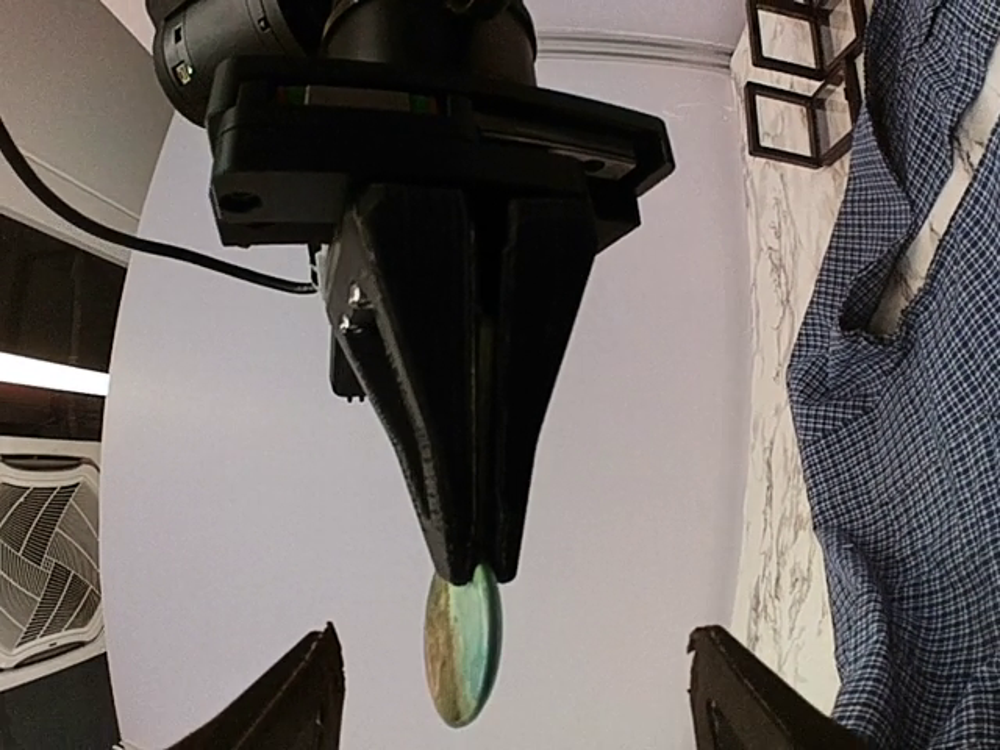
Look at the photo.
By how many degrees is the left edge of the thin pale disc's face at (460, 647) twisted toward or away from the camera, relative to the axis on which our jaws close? 61 deg away
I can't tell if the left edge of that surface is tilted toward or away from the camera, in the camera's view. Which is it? away
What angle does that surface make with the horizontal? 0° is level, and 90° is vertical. 33 deg
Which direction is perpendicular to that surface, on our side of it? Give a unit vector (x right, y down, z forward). [-0.89, -0.22, -0.39]
